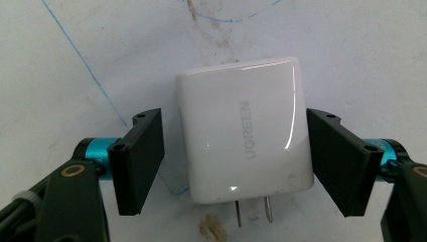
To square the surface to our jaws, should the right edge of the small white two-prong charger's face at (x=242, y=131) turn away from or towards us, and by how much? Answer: Turn it 1 deg away from us.
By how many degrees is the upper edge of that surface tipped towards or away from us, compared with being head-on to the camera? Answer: 4 deg towards.
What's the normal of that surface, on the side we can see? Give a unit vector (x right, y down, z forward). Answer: (-0.02, 0.02, -1.00)
